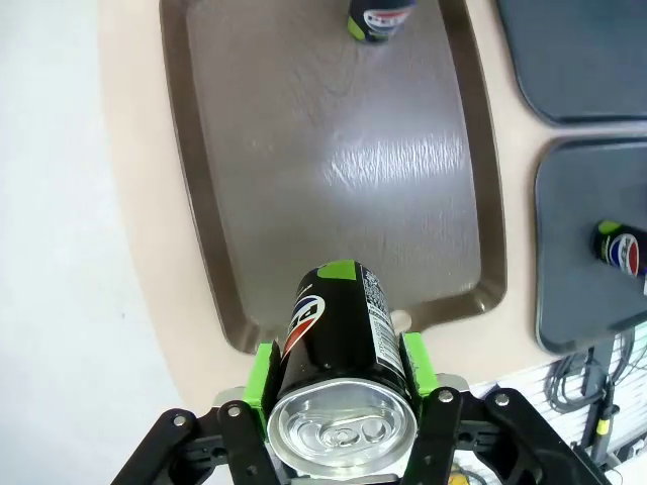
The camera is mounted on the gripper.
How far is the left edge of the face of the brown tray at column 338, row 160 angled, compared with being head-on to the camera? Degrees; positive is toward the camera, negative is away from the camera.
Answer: 2
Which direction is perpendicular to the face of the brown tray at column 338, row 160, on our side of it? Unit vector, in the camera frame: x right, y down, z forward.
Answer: [0.00, 0.22, -0.97]
